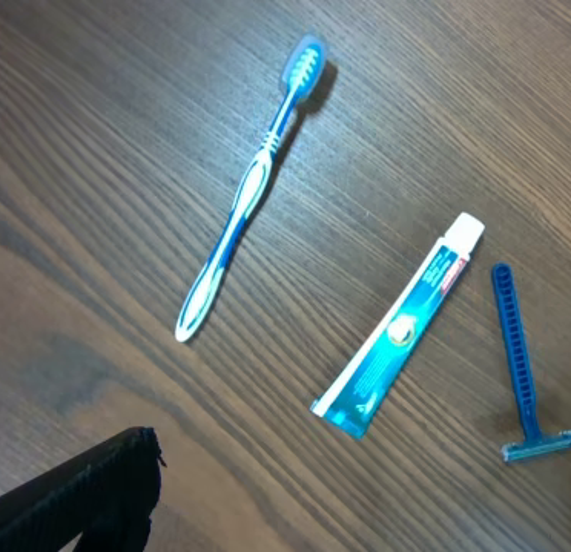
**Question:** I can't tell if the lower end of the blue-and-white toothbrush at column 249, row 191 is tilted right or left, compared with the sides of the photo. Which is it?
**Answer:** Left.

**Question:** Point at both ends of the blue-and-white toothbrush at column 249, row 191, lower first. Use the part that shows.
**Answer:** column 182, row 341 and column 318, row 39

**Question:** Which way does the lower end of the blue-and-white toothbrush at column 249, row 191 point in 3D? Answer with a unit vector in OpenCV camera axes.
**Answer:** x=-0.41, y=0.89, z=0.19

